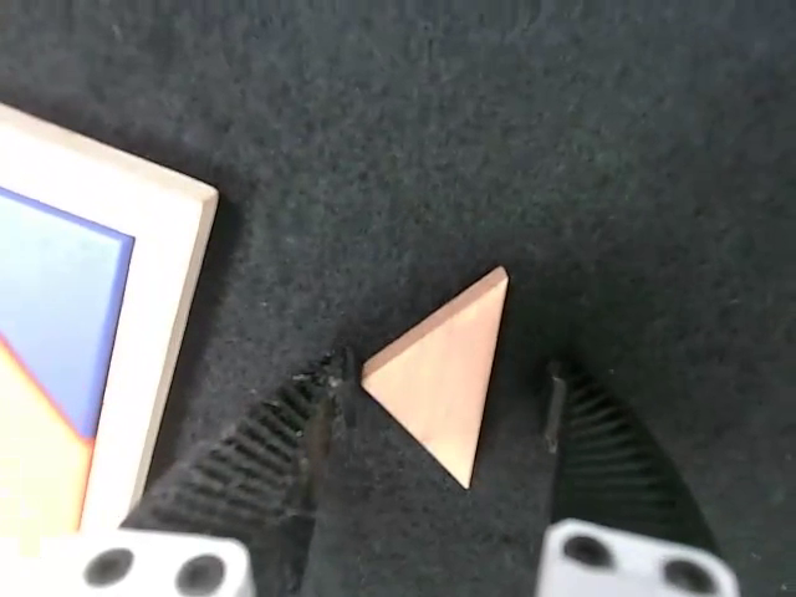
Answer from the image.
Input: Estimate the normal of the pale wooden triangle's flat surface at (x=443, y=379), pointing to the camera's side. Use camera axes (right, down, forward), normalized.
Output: (0.03, 0.45, -0.89)
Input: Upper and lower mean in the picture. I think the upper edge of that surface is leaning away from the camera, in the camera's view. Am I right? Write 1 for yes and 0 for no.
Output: 0
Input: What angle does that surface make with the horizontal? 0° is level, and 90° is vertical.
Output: 2 degrees
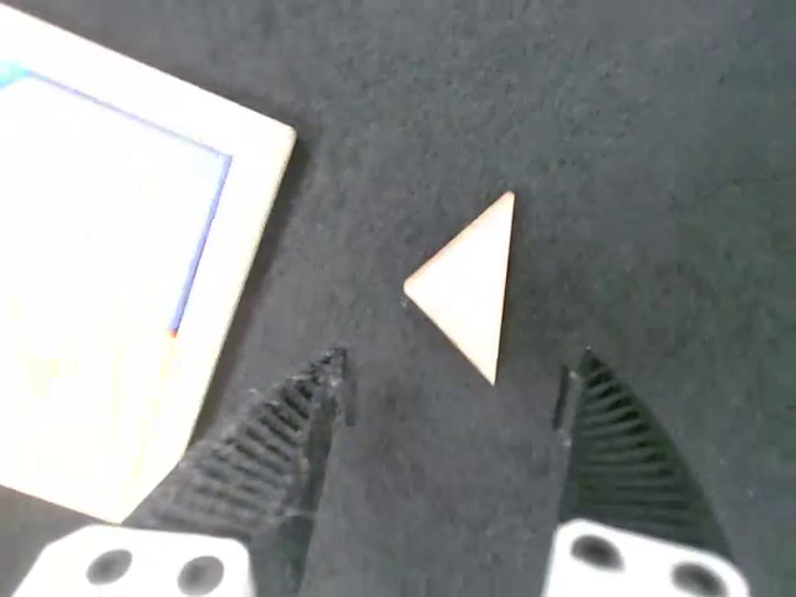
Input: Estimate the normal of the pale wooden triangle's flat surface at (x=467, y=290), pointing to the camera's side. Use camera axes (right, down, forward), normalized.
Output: (0.09, 0.34, -0.94)
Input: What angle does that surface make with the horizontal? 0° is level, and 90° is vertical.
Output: 4 degrees
